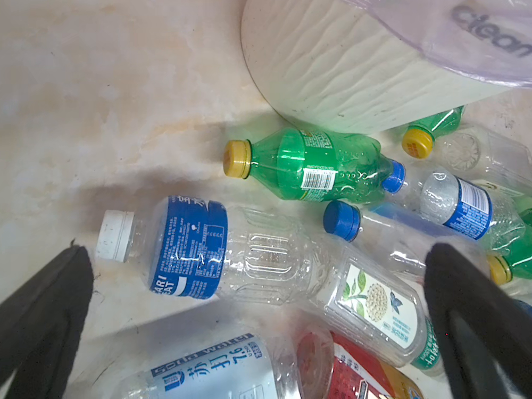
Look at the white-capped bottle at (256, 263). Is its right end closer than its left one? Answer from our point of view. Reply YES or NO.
NO
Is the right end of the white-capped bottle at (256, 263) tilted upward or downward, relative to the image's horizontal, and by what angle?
16° downward
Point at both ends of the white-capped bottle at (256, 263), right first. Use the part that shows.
(426, 311) and (102, 219)
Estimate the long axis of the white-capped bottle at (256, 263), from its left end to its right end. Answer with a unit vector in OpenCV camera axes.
(0.92, 0.25, 0.30)
